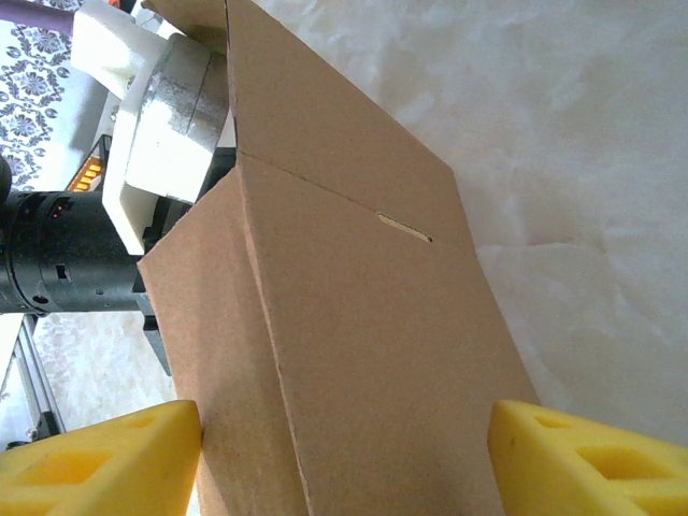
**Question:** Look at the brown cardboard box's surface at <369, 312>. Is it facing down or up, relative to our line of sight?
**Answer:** Up

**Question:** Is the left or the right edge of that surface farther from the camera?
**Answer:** The right edge

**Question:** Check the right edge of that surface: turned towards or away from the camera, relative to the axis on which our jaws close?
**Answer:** Away from the camera

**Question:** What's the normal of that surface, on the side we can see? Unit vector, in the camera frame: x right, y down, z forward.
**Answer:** x=0.76, y=-0.39, z=-0.51

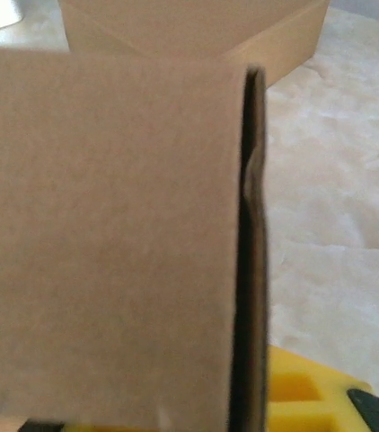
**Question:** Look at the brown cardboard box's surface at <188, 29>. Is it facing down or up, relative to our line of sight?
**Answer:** Up

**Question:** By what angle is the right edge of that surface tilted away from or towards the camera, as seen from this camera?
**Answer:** Towards the camera by 4 degrees

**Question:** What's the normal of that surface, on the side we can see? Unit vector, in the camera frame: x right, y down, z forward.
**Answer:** x=-0.05, y=-0.55, z=-0.83

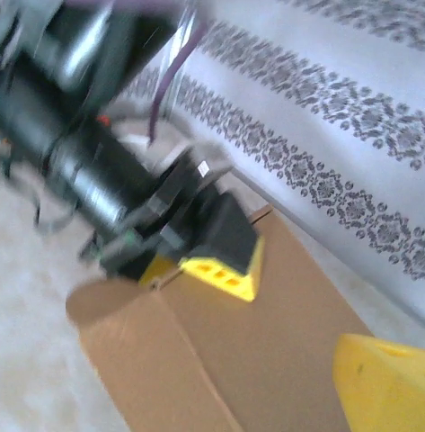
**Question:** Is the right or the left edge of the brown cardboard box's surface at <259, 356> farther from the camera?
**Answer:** The right edge

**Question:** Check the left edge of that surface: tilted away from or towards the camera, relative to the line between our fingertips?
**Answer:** Towards the camera

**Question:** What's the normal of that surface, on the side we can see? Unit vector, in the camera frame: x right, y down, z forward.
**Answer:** x=0.54, y=-0.56, z=-0.63

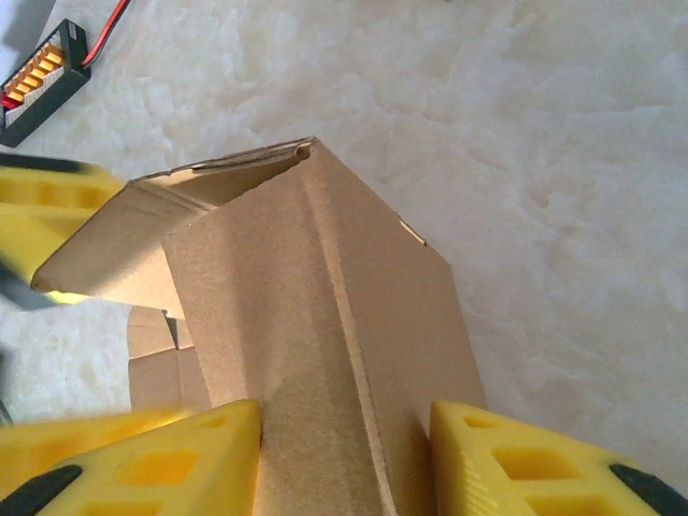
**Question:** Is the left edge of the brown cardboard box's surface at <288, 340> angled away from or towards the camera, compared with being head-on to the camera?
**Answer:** Away from the camera

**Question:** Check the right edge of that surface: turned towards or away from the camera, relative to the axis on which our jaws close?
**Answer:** Towards the camera

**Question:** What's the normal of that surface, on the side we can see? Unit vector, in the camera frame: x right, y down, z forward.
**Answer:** x=-0.50, y=-0.06, z=-0.87

